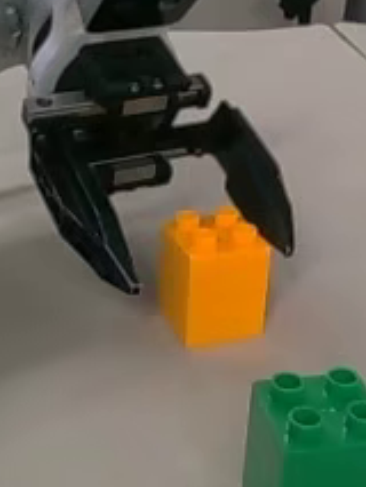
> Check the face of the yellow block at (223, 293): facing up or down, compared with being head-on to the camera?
down
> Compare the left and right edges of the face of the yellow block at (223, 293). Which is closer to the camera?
left
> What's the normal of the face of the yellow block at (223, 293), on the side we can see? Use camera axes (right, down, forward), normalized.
x=0.32, y=0.43, z=-0.84
